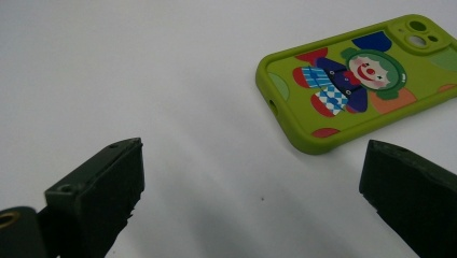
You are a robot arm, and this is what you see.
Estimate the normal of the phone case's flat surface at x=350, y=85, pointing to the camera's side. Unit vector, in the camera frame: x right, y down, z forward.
x=0.02, y=-0.47, z=-0.88

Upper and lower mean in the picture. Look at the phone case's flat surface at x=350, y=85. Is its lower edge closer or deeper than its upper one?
Closer.

